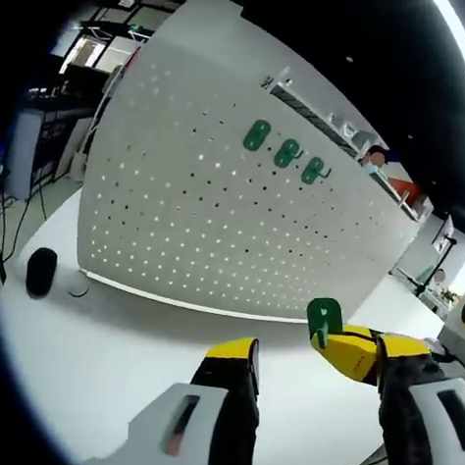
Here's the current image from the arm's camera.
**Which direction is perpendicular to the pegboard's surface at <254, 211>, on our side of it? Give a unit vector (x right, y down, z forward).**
x=0.14, y=0.47, z=-0.87

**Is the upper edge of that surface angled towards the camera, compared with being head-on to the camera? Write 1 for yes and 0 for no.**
1

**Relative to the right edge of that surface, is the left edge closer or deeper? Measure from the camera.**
closer

